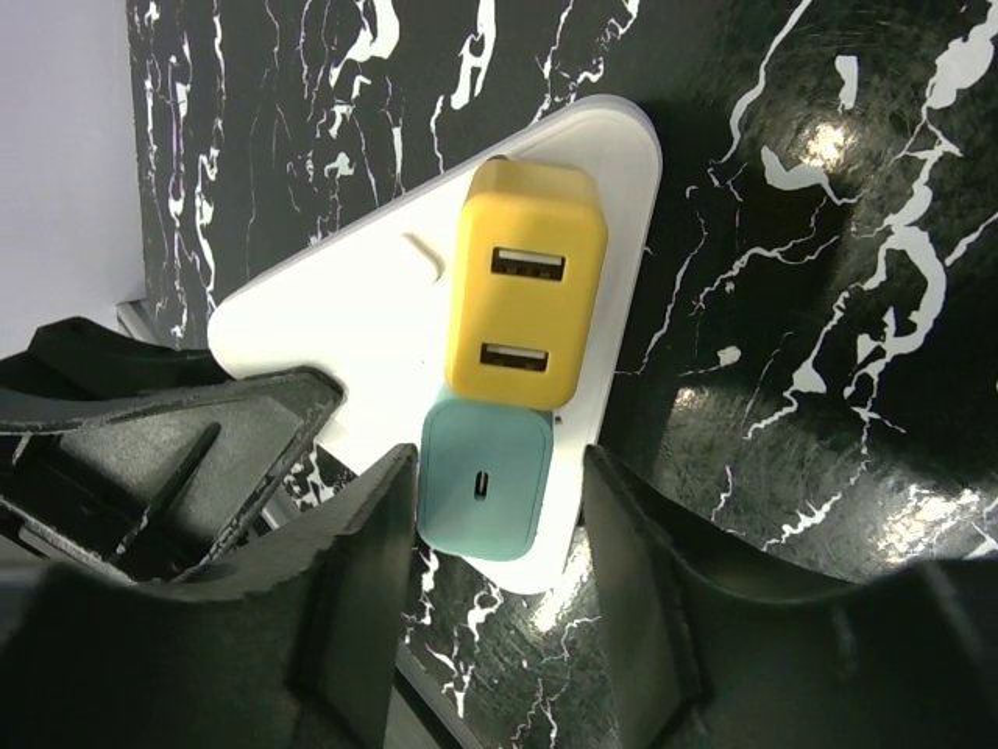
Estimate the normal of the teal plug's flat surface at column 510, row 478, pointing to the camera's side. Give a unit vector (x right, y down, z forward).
[-0.14, 0.41, -0.90]
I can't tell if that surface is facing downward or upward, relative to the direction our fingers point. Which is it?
Upward.
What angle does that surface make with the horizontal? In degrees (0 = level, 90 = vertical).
35°.
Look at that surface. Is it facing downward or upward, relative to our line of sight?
Downward.
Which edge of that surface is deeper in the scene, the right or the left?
The left edge.
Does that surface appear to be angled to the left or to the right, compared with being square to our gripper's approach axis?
To the left.
